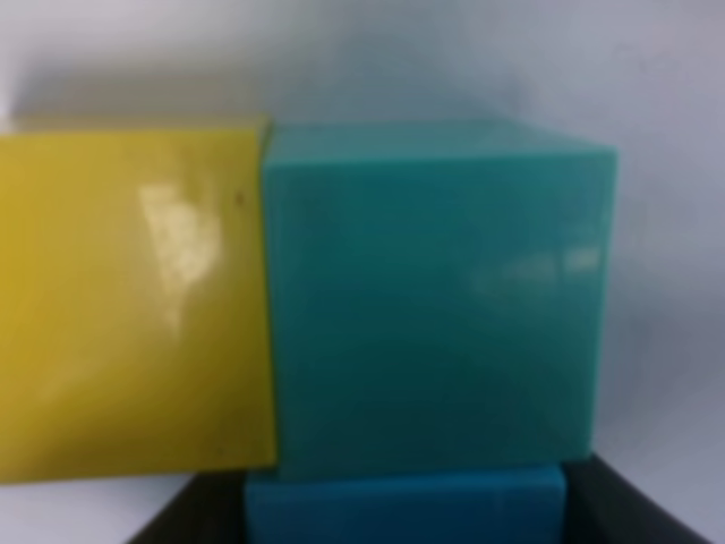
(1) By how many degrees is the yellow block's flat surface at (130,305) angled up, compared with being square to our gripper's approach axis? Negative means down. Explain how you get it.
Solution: Normal (right, down, forward): (0.07, 0.29, -0.96)
Fingers: (-0.03, -0.39, 0.92)
Result: 6
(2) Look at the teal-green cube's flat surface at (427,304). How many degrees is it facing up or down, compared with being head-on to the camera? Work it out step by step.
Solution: Normal (right, down, forward): (0.07, 0.31, -0.95)
Result: Down by 21 degrees
